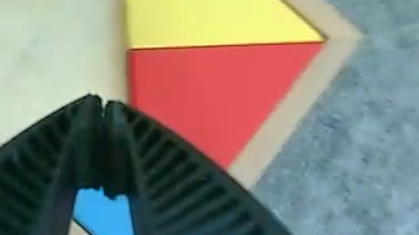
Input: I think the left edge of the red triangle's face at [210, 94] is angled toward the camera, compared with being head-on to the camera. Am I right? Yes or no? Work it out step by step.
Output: Normal (right, down, forward): [0.29, -0.06, -0.96]
Result: yes
